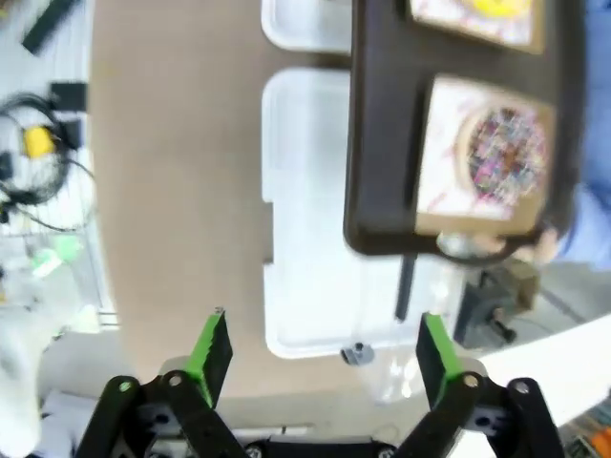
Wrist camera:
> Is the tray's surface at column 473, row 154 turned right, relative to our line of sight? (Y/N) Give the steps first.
Normal (right, down, forward): (0.08, 0.30, -0.95)
Result: Y
